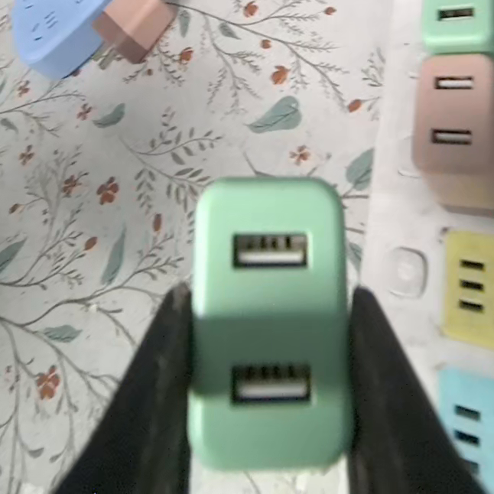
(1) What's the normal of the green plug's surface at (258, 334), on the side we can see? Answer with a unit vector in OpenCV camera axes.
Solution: x=-0.02, y=0.08, z=-1.00
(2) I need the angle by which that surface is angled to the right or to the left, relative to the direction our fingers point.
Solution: 1° to the right
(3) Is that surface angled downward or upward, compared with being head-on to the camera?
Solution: downward
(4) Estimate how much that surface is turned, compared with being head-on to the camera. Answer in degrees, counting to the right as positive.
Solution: 0
